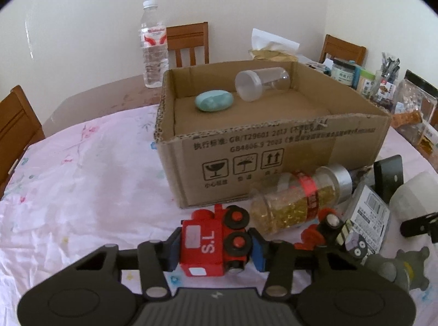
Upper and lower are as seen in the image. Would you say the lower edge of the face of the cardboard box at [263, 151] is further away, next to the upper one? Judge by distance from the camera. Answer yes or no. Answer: Yes
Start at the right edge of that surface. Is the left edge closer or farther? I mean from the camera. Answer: Closer
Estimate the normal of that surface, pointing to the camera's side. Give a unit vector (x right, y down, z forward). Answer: (0.22, 0.62, -0.75)
